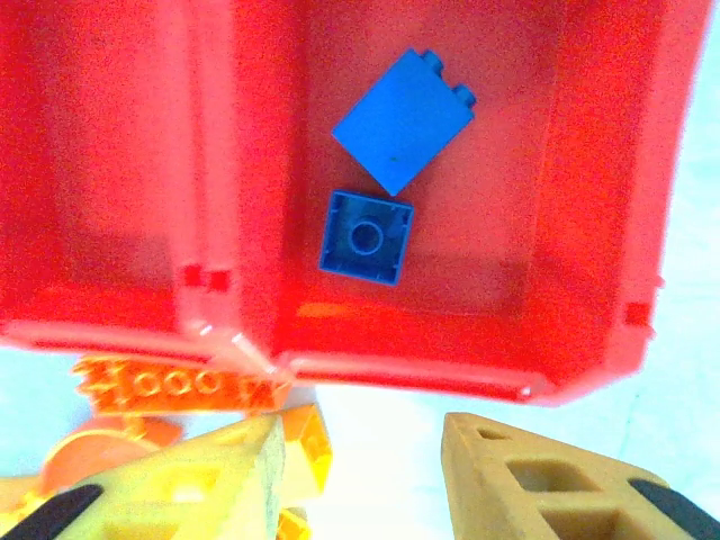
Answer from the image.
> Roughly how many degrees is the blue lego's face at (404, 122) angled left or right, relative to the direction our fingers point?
Left by 10°
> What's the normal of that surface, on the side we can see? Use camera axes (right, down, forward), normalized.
[-0.17, 0.22, -0.96]
